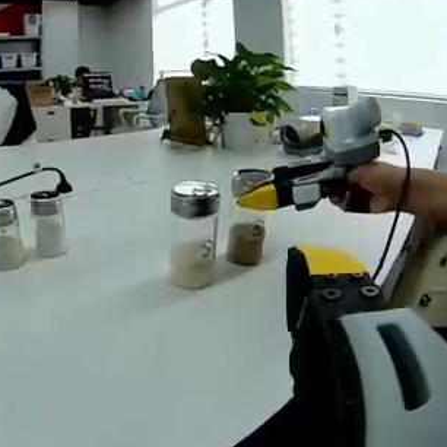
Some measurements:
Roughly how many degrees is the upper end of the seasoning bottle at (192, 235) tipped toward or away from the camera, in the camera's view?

toward the camera by 28 deg

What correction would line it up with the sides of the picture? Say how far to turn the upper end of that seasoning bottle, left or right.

turn it left by 2 deg

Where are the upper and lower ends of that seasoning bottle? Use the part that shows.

(194, 181) and (190, 288)

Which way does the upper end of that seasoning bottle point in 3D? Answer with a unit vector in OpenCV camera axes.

x=0.04, y=-0.91, z=-0.42

